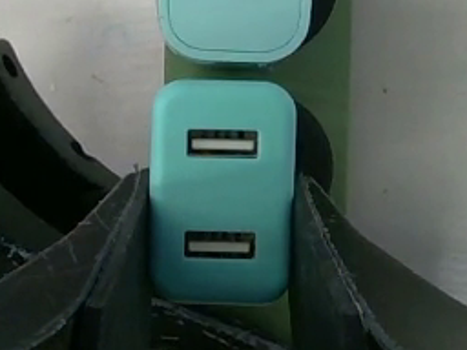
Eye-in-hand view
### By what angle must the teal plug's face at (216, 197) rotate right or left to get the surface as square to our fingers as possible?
Turn it right by 3°

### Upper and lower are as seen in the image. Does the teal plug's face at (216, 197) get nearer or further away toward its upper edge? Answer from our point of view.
Nearer

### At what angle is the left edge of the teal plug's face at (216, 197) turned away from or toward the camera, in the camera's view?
Away from the camera by 3°

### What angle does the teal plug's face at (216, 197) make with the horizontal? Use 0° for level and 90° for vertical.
31°

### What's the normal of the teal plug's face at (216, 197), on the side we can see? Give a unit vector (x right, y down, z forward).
(-0.03, 0.23, -0.97)

